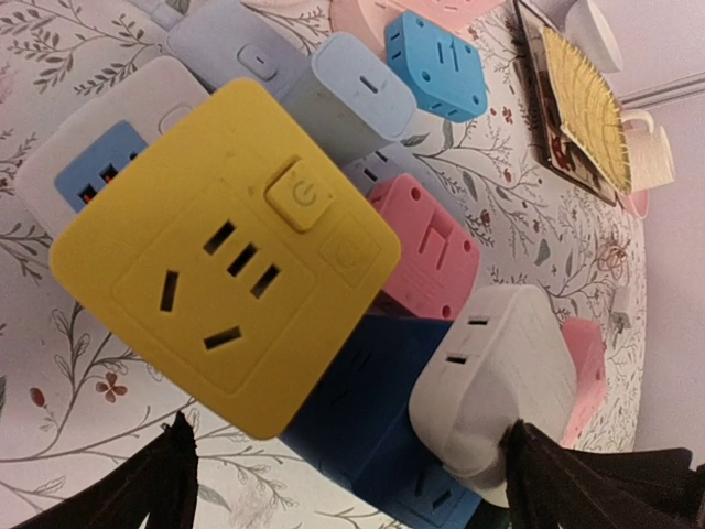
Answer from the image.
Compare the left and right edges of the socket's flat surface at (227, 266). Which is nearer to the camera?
left
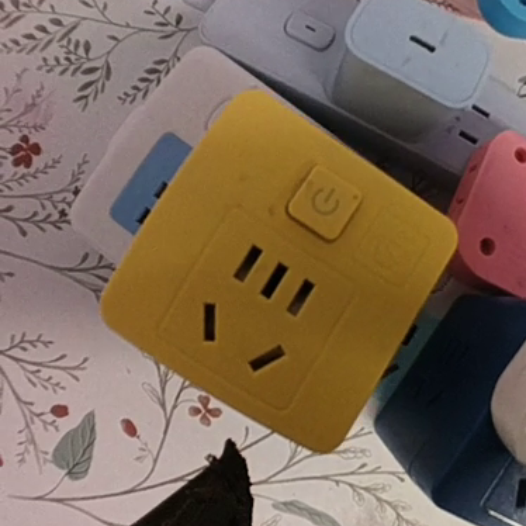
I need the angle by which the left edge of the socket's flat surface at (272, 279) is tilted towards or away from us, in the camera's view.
away by 1 degree
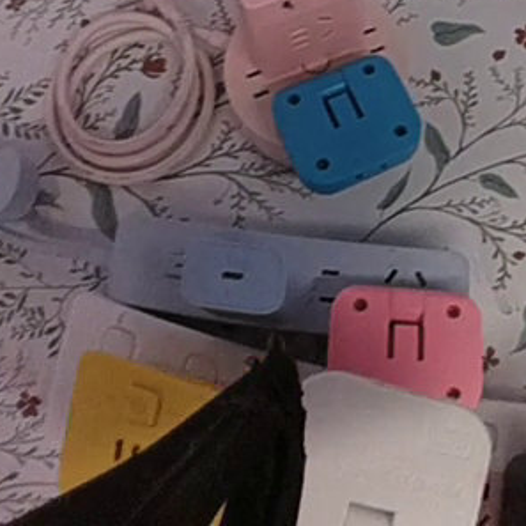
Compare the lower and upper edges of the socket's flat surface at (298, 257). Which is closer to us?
lower
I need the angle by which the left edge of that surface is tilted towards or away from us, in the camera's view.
away by 7 degrees
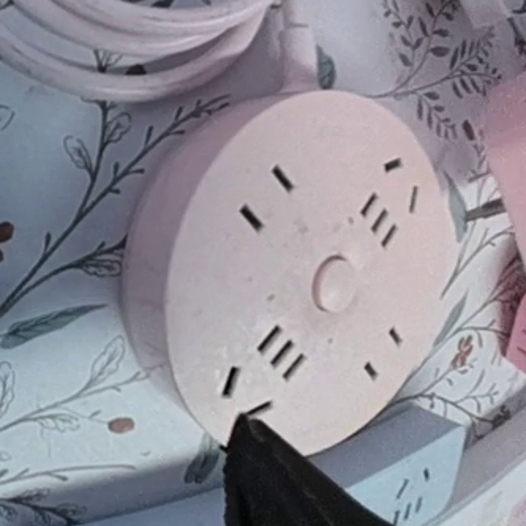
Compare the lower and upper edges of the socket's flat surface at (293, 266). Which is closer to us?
upper
